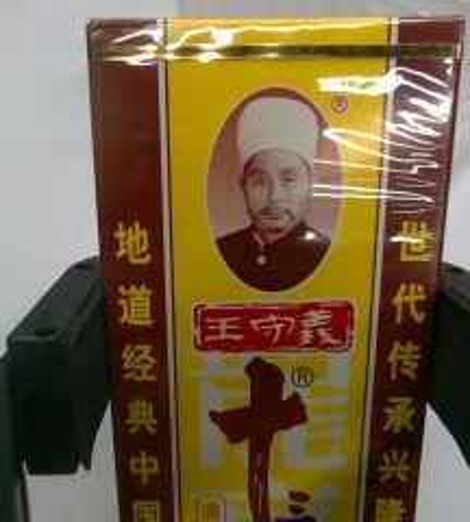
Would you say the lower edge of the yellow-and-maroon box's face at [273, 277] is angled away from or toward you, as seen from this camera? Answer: away
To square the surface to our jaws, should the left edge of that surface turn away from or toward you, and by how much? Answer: 0°
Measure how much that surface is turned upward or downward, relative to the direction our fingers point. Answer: 7° up
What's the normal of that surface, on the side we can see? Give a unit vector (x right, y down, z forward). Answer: x=0.04, y=0.18, z=-0.98
